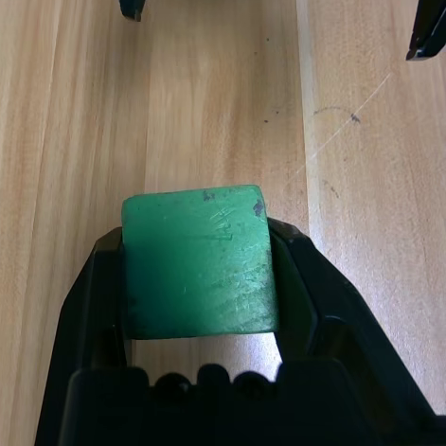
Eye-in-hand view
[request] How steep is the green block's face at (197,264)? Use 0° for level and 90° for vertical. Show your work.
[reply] Normal (right, down, forward): (0.09, -0.20, -0.97)
Up: (0.08, -0.21, -0.97)
Result: 1°
